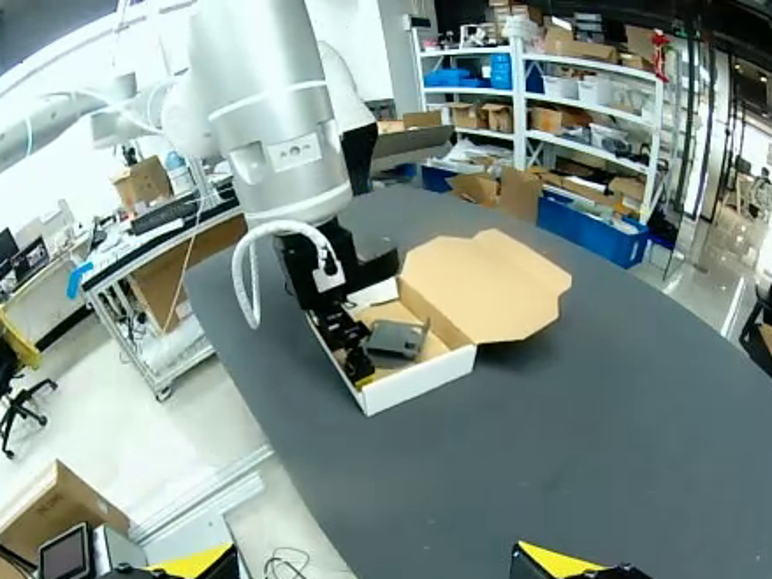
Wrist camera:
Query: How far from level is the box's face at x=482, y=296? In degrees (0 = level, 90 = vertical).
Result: 9 deg
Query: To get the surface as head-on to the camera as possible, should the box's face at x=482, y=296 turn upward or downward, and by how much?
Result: turn it 51 deg down
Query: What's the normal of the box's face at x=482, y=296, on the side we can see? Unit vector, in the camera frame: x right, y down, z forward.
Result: (-0.22, -0.78, -0.58)
